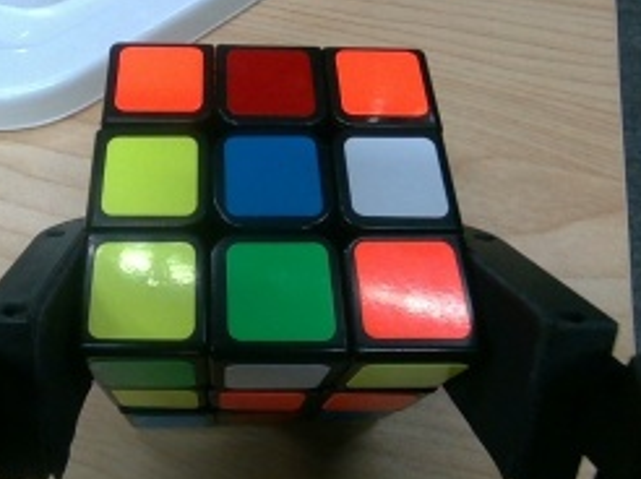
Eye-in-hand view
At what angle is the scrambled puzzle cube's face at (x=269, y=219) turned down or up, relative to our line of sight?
22 degrees up

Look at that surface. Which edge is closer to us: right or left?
the left edge

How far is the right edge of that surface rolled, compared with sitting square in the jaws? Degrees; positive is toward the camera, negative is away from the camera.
-3

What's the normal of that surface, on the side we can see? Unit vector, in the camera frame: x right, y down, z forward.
[0.24, -0.34, -0.91]

